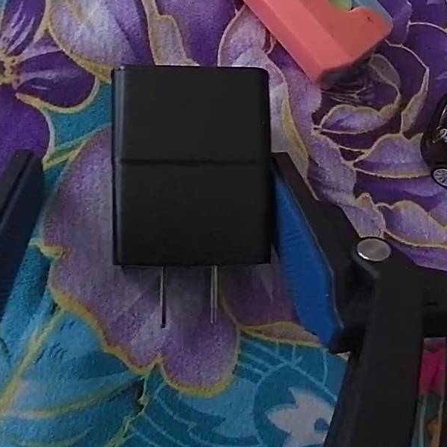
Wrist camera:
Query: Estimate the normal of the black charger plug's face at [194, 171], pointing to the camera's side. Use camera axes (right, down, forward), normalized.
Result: [0.11, -0.03, -0.99]
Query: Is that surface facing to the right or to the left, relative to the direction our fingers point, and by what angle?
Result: 5 degrees to the left
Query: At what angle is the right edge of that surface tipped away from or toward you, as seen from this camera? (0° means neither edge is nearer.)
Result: 3 degrees away from me
